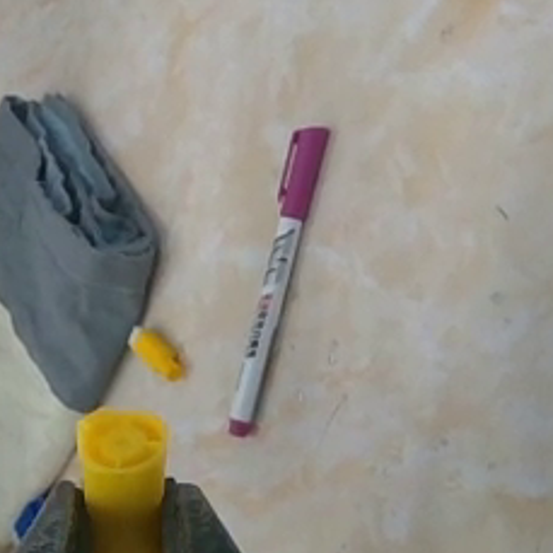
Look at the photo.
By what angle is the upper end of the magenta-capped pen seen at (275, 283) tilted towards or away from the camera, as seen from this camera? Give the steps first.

Ends: upper (313, 126); lower (238, 436)
Axis, lower to upper (right, down, forward): x=0.23, y=-0.97, z=0.03
Result: Away from the camera by 2°.

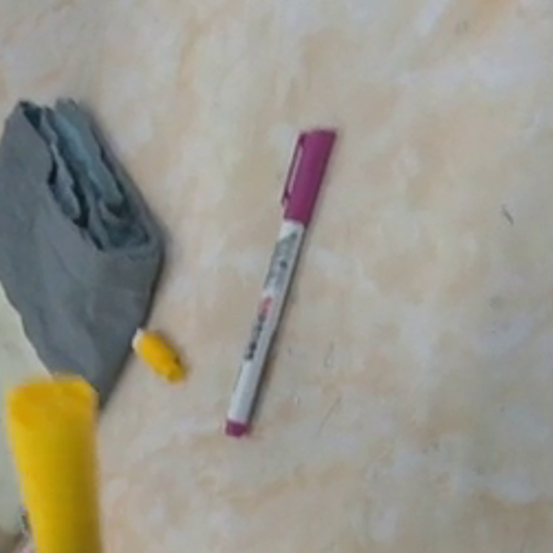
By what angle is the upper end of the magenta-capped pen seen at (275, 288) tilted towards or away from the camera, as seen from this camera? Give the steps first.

Ends: upper (320, 127); lower (233, 436)
Axis, lower to upper (right, down, forward): x=0.26, y=-0.96, z=0.05
Result: Away from the camera by 2°.

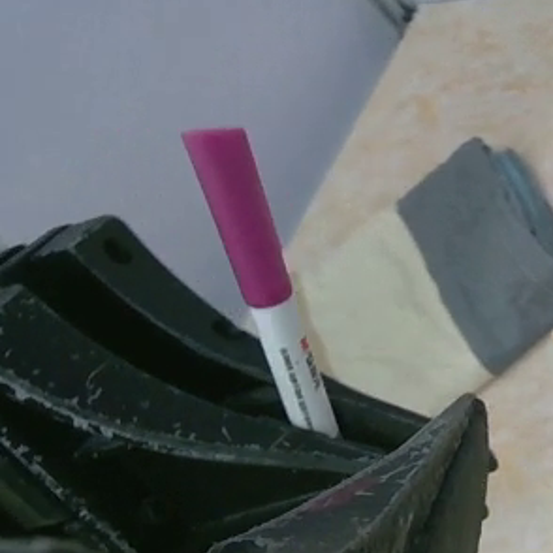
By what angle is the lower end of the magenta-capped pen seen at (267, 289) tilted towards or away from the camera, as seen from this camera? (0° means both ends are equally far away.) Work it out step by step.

Ends: lower (319, 441); upper (212, 127)
Axis, upper to lower (right, down, forward): x=0.26, y=0.87, z=0.41
Result: Away from the camera by 26°.

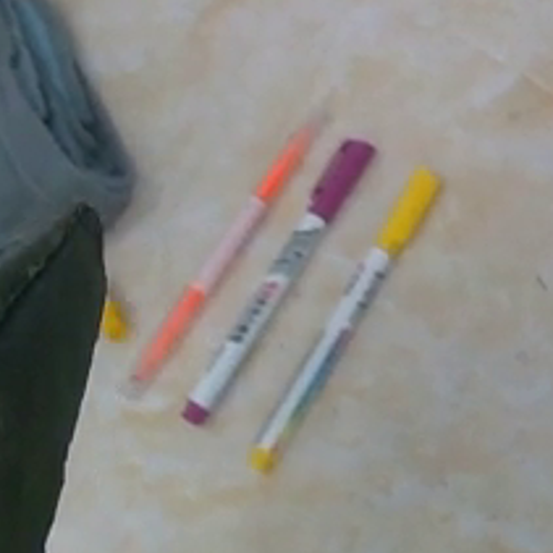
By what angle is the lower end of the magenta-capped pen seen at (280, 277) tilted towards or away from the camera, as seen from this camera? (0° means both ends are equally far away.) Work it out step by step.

Ends: lower (190, 422); upper (364, 140)
Axis, upper to lower (right, down, forward): x=-0.52, y=0.83, z=-0.19
Result: Towards the camera by 11°.

